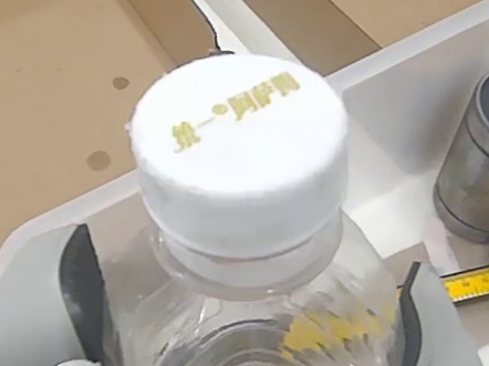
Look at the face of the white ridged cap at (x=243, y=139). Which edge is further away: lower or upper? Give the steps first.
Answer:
Normal (right, down, forward): [-0.02, -0.63, -0.77]
Result: upper
